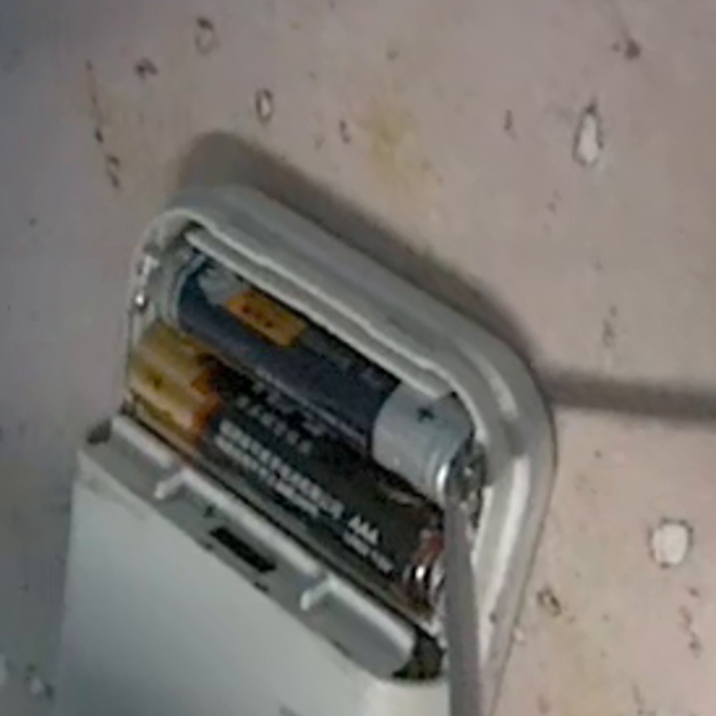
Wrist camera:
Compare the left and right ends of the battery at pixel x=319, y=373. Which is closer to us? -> right
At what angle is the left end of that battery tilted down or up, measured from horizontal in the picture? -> up by 32 deg
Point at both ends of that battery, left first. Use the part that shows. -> x=173, y=280 and x=462, y=463
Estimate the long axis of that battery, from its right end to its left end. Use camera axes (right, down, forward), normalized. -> (-0.70, -0.40, 0.59)
